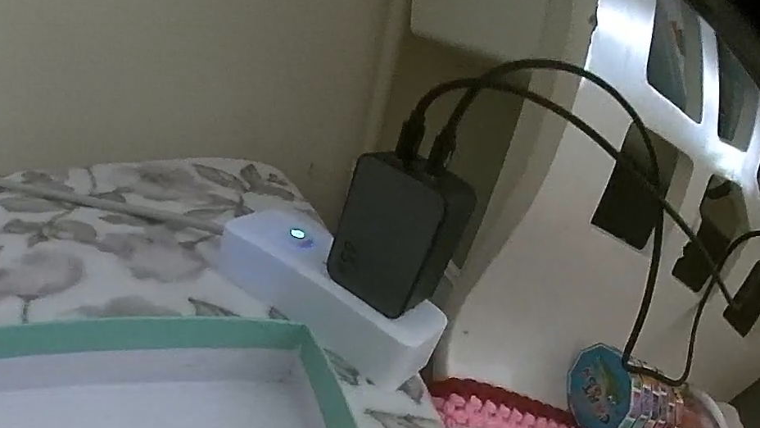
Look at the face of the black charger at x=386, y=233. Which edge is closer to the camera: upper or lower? the upper edge
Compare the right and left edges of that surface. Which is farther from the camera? the left edge
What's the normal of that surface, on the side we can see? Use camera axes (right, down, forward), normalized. x=-0.45, y=0.21, z=-0.87
